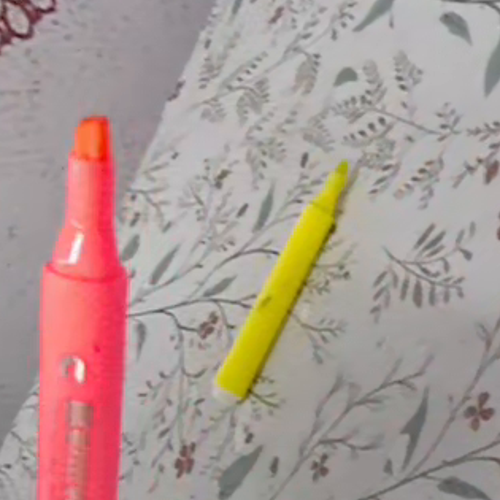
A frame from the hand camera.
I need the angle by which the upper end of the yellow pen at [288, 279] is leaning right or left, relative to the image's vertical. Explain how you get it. Ends: upper [347, 163]; lower [228, 395]
Result: Right by 27 degrees.
